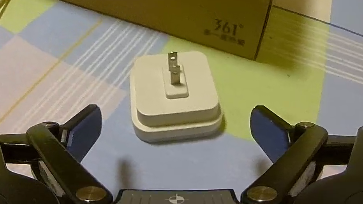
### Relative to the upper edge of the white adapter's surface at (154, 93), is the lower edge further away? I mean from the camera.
Nope

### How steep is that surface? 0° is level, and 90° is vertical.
2 degrees

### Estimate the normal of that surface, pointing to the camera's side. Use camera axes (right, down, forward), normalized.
(0.02, -0.58, -0.82)

